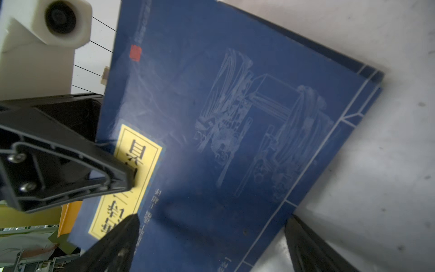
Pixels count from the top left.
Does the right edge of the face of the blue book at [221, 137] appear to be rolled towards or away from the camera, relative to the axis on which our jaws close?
towards
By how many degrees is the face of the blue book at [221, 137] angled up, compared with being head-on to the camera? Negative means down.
-12
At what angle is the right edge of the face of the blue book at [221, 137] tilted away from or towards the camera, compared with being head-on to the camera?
8° towards
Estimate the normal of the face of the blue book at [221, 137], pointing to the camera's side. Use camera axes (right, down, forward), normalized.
[-0.15, 0.21, -0.97]
